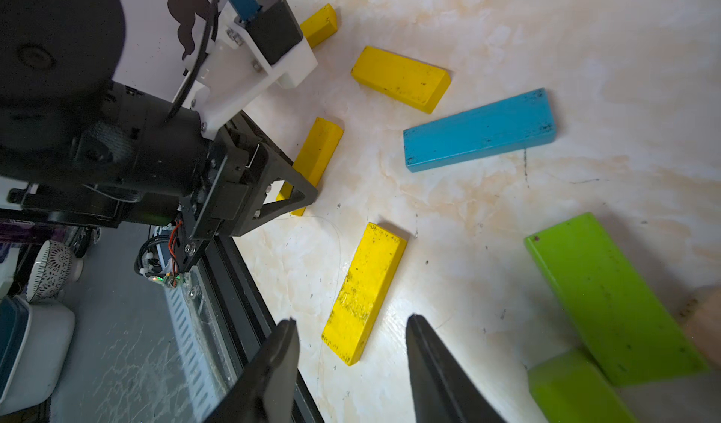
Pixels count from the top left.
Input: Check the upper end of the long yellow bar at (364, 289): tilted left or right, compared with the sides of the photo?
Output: right
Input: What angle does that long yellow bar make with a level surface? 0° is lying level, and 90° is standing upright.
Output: 0 deg
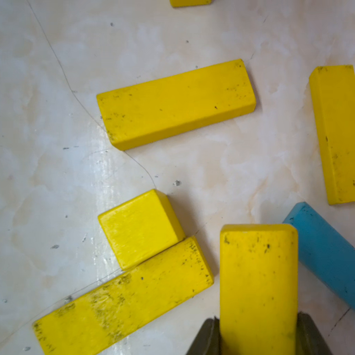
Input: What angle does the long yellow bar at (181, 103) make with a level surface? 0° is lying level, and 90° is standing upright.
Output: 0 deg
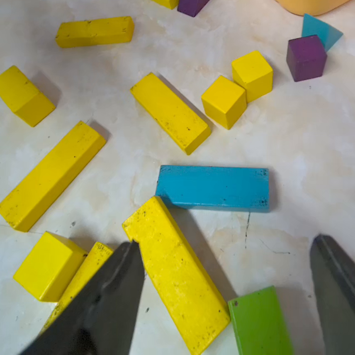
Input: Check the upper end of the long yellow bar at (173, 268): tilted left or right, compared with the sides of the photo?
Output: left
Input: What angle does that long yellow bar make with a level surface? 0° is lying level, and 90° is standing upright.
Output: 7 deg
